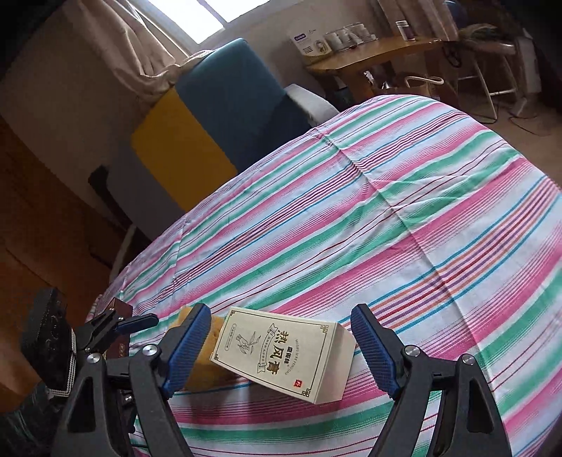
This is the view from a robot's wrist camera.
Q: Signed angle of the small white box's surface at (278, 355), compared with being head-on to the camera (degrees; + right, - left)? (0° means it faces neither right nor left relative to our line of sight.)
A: -33
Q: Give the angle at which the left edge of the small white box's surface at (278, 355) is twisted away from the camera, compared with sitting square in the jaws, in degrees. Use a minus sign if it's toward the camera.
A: 32
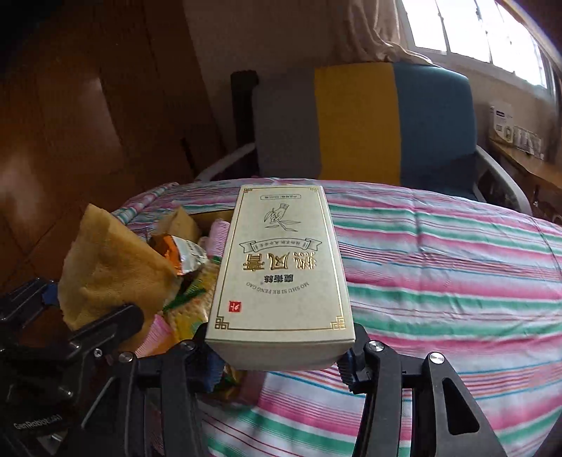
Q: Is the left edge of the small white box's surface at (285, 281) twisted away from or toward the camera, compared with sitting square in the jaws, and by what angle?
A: 1 degree toward the camera
